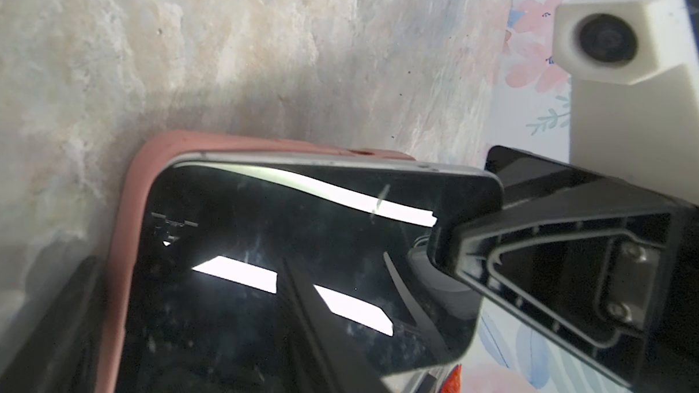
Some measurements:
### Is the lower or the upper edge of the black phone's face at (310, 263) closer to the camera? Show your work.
Normal (right, down, forward): [0.70, 0.33, -0.63]
Result: upper

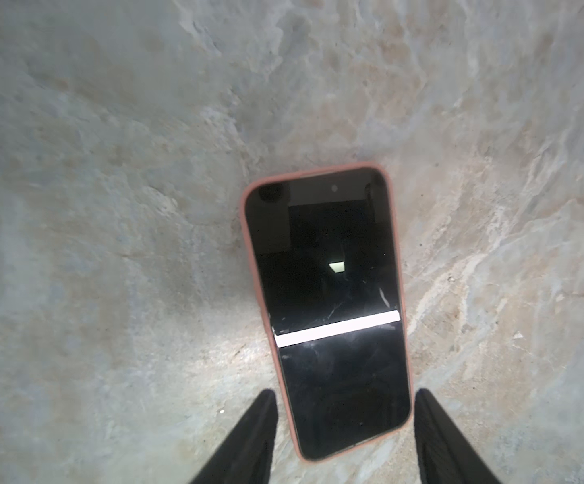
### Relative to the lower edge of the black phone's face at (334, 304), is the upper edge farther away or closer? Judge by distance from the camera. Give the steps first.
Normal (right, down, forward): [0.10, 0.19, -0.98]
Result: closer

